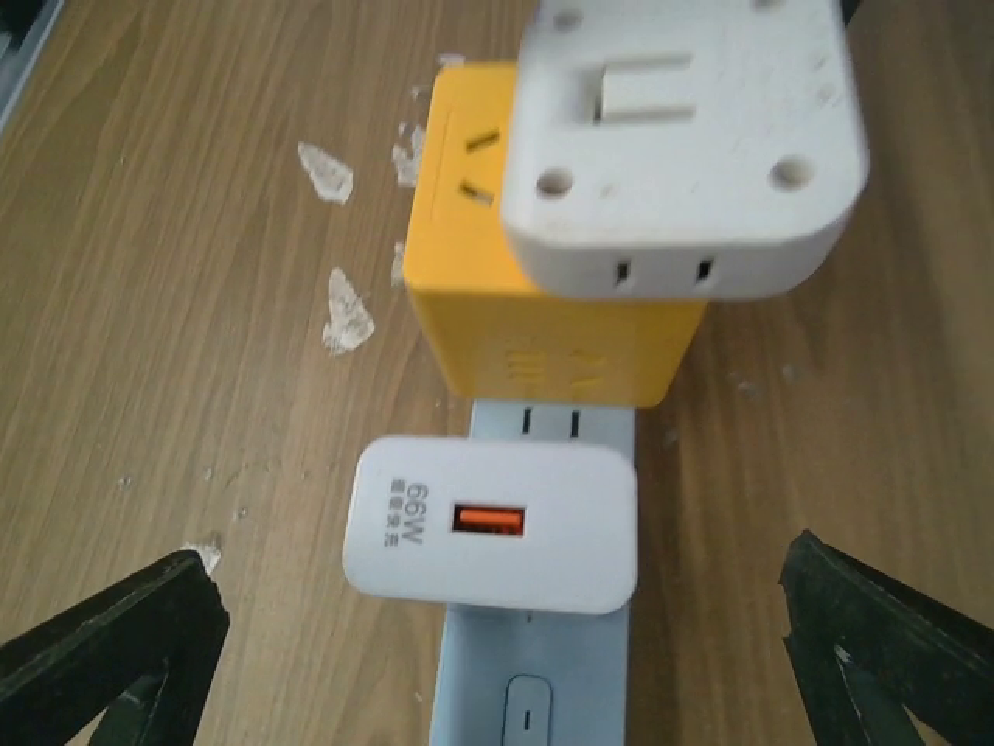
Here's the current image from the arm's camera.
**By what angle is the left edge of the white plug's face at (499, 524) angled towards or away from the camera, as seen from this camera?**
Away by 5°

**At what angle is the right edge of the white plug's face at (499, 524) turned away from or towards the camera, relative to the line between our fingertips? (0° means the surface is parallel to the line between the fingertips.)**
Towards by 5°

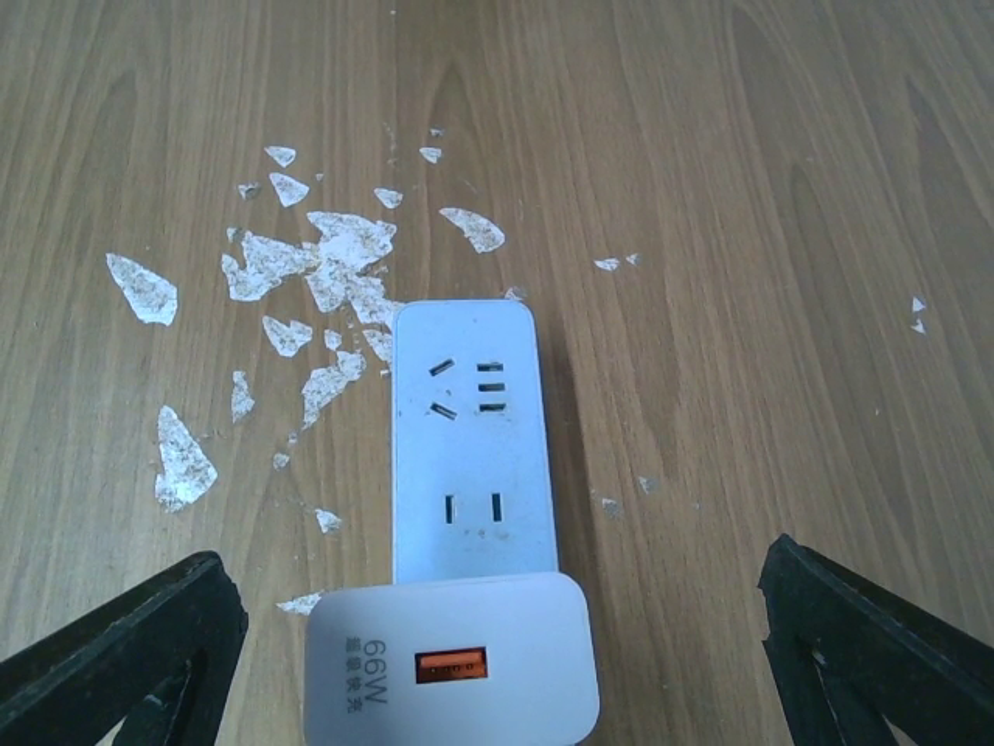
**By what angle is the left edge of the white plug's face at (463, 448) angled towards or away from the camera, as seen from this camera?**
Towards by 2°

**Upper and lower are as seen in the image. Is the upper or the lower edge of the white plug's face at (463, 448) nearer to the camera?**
Lower

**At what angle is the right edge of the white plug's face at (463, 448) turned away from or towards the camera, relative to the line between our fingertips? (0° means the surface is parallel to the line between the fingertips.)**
Away by 6°

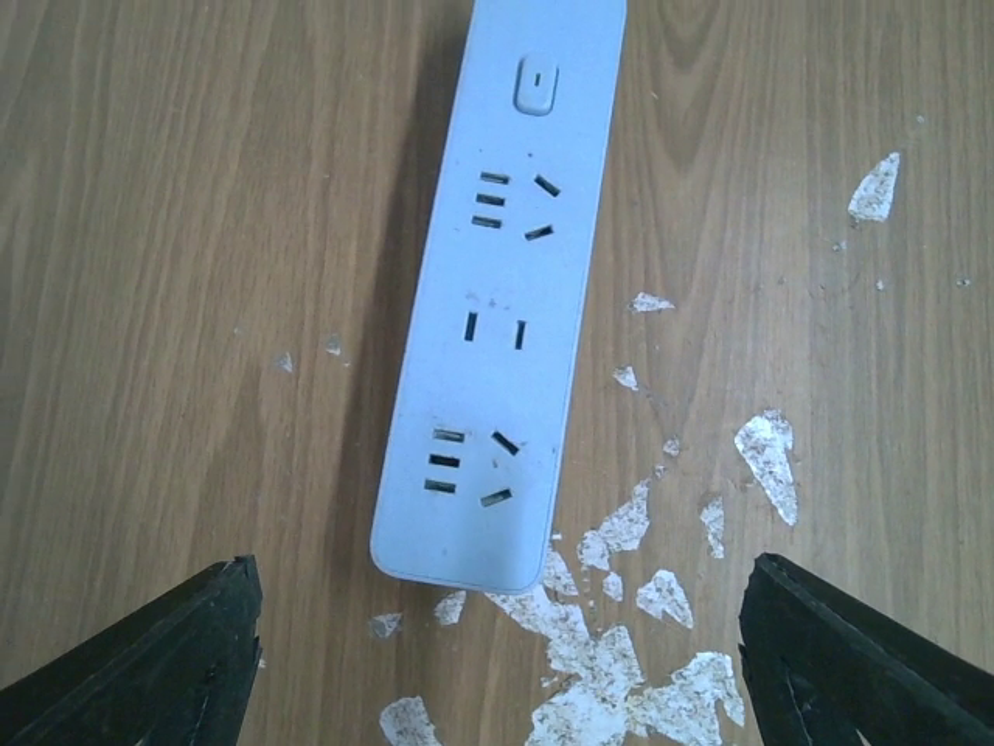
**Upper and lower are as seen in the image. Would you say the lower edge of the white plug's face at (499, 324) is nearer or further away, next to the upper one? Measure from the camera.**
Nearer

